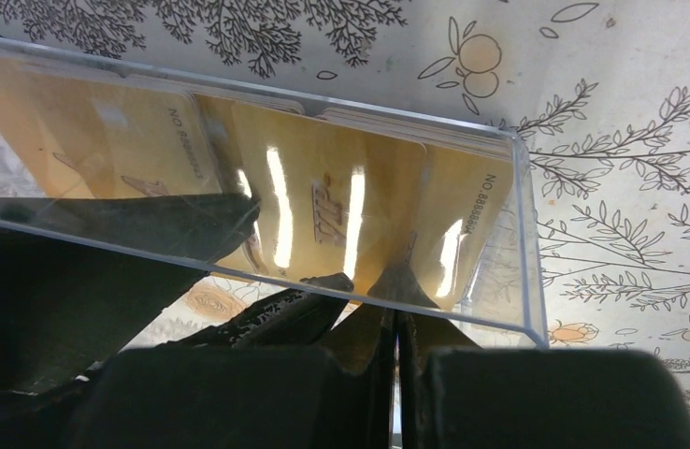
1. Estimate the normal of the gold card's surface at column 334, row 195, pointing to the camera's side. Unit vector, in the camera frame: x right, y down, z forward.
x=-0.26, y=0.53, z=-0.81
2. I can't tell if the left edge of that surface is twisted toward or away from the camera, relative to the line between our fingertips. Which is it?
Away.
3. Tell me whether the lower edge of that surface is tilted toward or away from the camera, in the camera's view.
Away.
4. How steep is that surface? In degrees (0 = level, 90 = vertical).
14 degrees.
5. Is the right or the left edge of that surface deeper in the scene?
Left.
